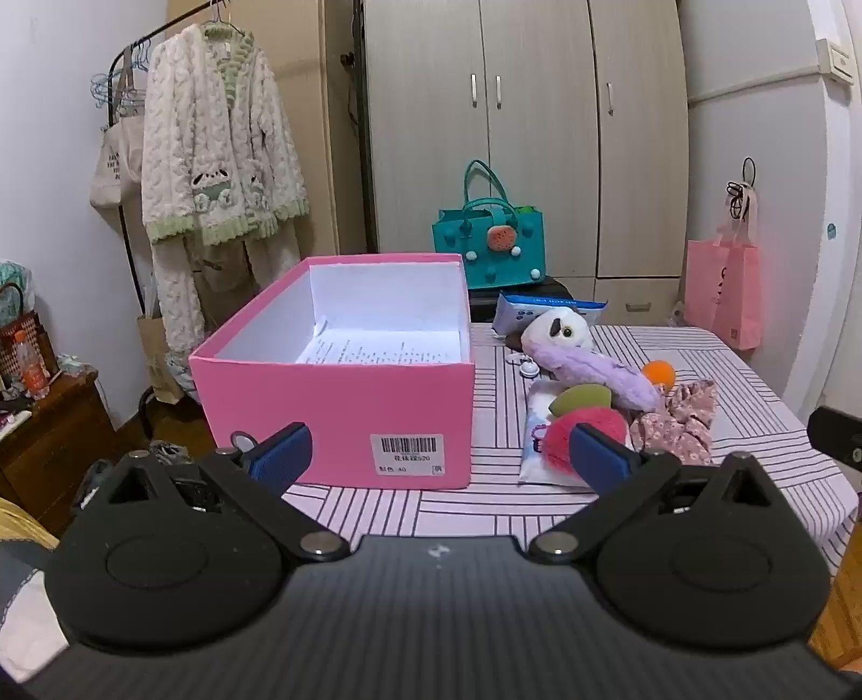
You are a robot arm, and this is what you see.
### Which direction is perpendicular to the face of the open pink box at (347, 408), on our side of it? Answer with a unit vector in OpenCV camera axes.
[-0.04, 0.46, -0.89]

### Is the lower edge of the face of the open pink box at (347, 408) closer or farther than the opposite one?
Farther

